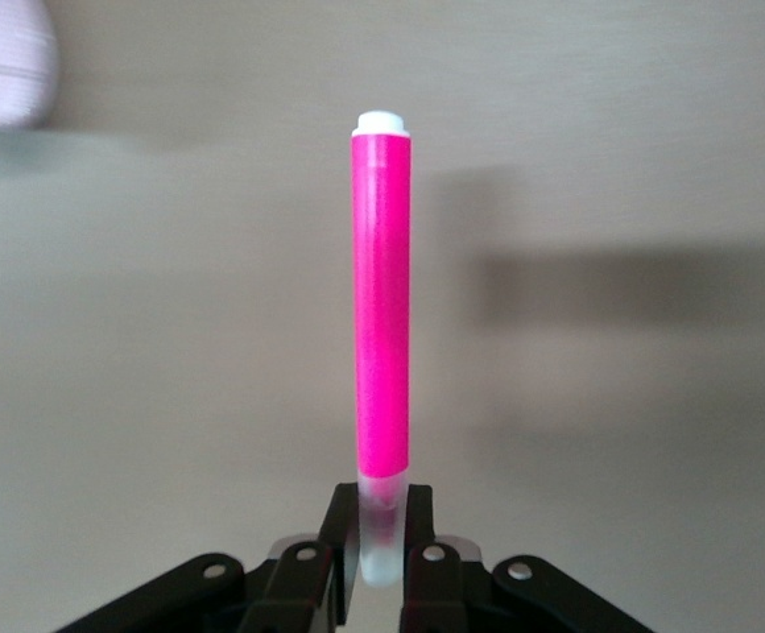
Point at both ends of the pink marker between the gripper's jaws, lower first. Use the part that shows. (383, 584) and (379, 111)
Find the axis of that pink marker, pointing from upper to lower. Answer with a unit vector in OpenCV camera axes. [0.01, 0.97, 0.26]
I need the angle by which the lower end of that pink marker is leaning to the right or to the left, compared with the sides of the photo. 0 degrees.
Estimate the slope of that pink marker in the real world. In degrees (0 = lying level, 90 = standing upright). 2 degrees.
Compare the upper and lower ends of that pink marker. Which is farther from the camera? Lower.
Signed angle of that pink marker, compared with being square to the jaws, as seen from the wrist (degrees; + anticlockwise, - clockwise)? -2
